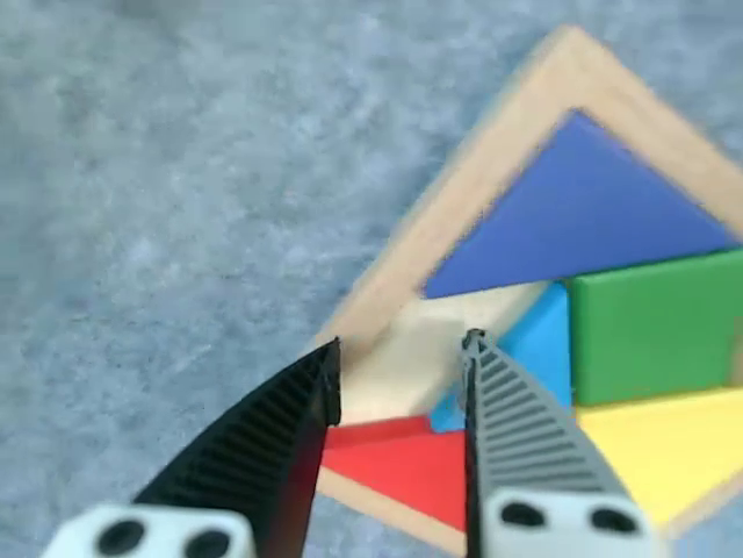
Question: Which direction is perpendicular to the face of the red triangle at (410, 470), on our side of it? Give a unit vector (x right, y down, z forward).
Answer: (0.00, 0.46, -0.89)

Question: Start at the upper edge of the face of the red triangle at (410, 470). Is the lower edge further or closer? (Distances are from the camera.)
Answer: further

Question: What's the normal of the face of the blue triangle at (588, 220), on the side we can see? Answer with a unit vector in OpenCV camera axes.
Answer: (-0.02, 0.43, -0.90)

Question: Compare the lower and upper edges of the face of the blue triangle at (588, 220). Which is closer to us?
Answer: upper

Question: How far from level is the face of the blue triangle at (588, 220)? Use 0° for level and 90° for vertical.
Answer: 1°

